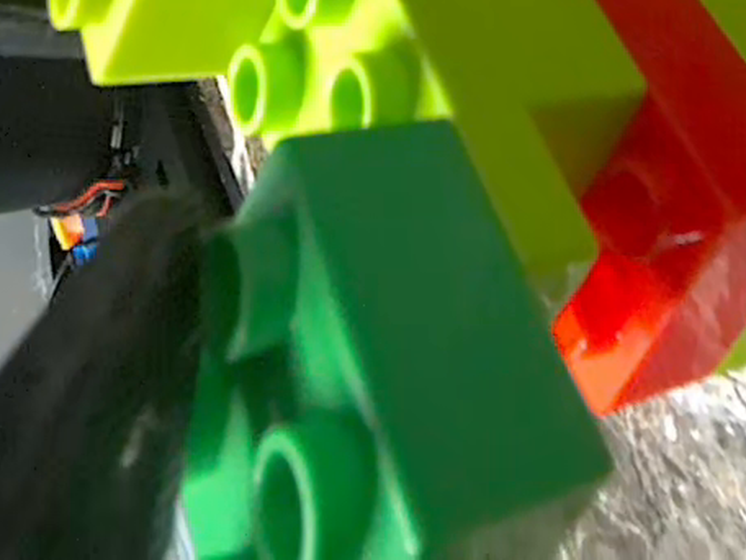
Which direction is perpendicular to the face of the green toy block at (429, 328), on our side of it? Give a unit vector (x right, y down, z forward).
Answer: (0.29, -0.58, -0.76)
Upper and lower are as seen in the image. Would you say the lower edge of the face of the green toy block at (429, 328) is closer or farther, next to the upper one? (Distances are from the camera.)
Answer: Closer.
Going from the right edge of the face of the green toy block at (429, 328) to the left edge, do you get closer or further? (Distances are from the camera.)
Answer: Closer.
